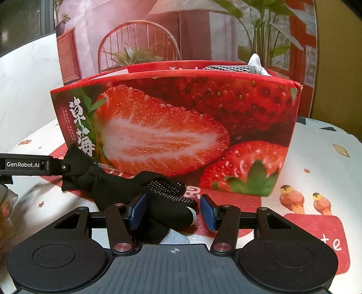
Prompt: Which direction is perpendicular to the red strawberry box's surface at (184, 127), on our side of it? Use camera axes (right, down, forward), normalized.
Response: x=-0.28, y=0.51, z=-0.81

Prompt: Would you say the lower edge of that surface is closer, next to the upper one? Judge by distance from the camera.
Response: no

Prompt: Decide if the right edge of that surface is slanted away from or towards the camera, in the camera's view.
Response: towards

